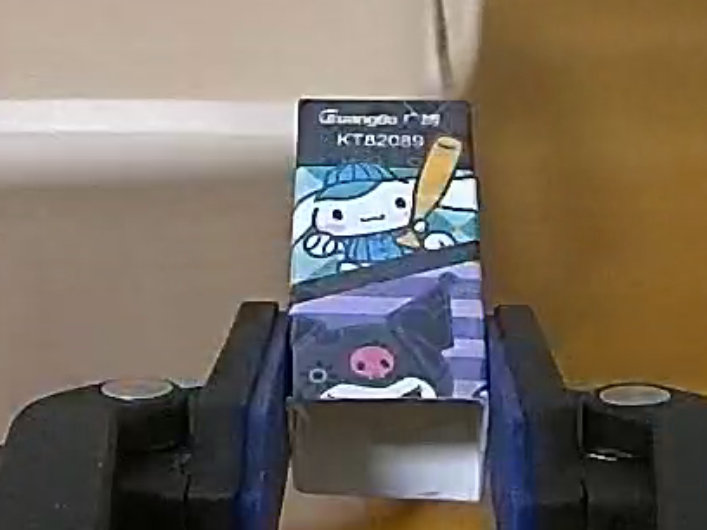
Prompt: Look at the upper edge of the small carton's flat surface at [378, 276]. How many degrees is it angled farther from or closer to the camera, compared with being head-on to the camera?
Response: 40 degrees farther.

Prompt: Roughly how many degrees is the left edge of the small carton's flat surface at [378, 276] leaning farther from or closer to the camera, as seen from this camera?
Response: 2 degrees farther.

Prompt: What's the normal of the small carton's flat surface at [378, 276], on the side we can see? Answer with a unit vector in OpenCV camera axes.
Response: x=-0.04, y=-0.64, z=-0.76

